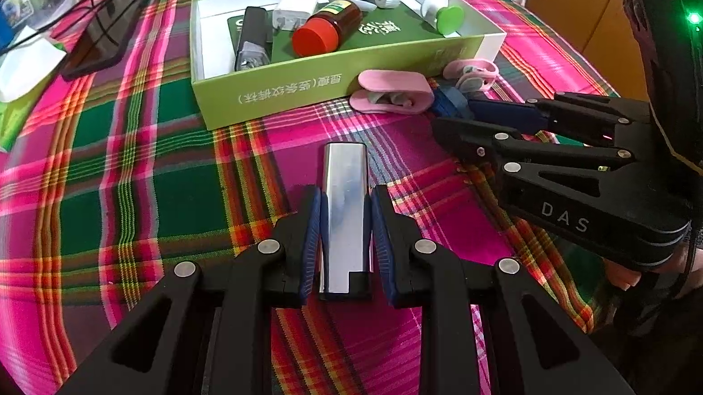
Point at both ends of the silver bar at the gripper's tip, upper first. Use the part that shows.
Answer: <346, 142> and <347, 299>
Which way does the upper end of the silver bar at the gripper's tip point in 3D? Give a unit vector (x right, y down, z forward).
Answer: x=-0.01, y=-0.91, z=0.41
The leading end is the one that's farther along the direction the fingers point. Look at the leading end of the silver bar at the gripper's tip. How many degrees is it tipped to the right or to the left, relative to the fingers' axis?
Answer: 0 degrees
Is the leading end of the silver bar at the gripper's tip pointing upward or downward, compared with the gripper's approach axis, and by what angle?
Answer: 35 degrees upward
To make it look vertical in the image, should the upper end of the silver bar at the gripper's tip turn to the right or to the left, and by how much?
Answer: 0 degrees
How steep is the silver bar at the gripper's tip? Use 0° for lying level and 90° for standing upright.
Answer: 1 degree
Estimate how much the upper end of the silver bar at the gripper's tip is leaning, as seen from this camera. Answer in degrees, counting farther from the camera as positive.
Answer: 21
